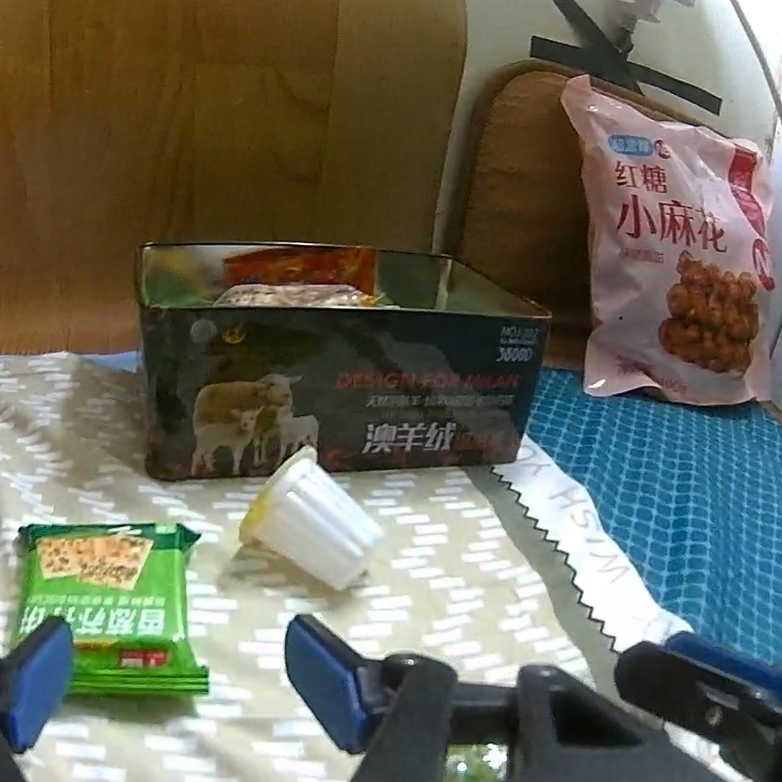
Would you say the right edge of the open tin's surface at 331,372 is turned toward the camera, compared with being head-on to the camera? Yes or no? No.
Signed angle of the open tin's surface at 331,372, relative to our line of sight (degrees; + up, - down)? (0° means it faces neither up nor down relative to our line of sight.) -25
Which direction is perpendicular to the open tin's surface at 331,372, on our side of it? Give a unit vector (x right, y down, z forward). [0.38, 0.43, -0.82]
